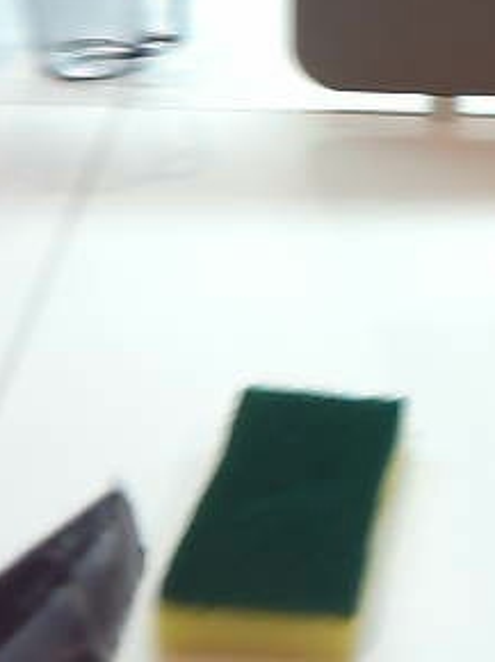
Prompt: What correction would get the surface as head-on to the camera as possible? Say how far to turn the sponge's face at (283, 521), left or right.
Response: Turn it 3° right

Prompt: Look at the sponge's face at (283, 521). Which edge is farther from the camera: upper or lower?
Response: Upper

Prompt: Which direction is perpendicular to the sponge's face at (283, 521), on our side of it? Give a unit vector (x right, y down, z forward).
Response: [-0.05, -0.74, -0.67]

